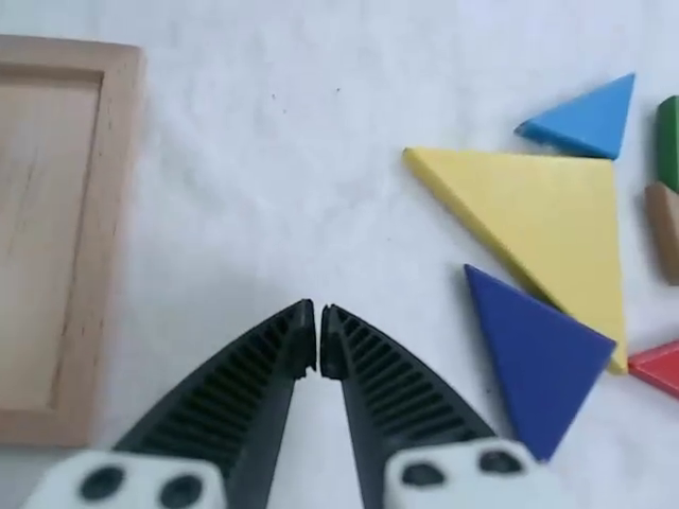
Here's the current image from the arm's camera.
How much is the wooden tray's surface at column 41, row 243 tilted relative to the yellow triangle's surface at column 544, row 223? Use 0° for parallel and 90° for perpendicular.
0°
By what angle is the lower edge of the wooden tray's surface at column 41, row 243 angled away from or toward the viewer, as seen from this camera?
toward the viewer by 15°
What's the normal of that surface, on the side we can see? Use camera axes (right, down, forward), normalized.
x=0.04, y=-0.20, z=-0.98
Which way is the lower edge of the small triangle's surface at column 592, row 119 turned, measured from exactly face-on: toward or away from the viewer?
toward the viewer
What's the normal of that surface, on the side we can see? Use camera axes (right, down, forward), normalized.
x=0.06, y=-0.26, z=-0.96
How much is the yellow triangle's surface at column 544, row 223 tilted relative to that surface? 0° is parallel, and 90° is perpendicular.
4°
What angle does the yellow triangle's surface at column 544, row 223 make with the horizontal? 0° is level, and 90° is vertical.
1°
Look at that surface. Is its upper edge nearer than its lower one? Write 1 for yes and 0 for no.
0
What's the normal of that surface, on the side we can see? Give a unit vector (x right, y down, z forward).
x=0.04, y=-0.20, z=-0.98
